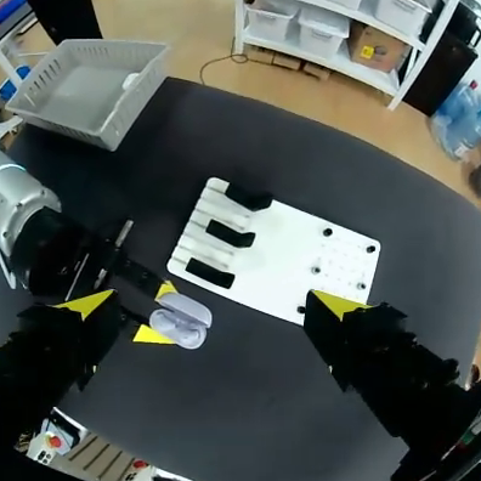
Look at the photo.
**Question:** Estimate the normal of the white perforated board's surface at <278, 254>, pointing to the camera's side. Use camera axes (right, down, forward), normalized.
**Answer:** [0.03, -0.21, -0.98]

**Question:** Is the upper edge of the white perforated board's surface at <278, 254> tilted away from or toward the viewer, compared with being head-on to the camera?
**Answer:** away

